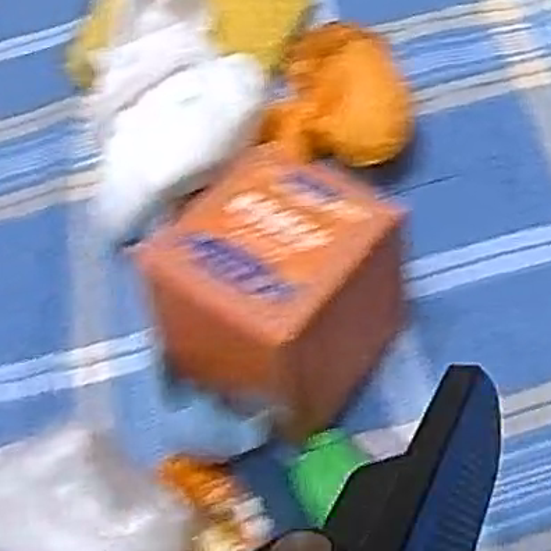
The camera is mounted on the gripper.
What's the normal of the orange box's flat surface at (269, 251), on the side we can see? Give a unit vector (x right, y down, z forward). (-0.13, -0.62, -0.78)
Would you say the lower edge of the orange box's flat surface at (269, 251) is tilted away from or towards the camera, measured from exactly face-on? Towards
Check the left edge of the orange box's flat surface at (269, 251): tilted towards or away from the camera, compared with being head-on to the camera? Away
